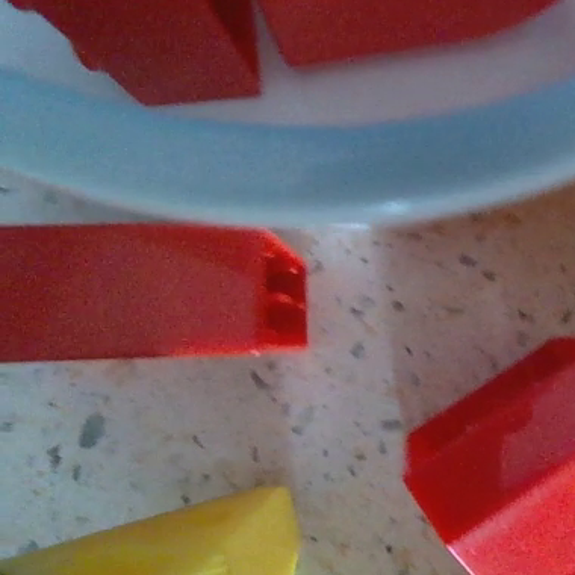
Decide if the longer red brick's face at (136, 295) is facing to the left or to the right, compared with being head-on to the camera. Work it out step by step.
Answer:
Normal (right, down, forward): x=-0.19, y=-0.05, z=-0.98
Result: Left
